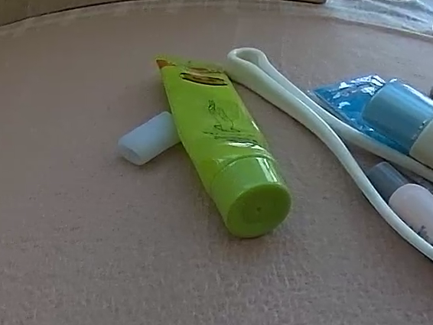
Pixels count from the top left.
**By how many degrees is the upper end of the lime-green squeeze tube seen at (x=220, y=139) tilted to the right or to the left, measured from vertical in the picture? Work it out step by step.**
Ends: upper (x=175, y=48); lower (x=268, y=231)
Result: 27° left

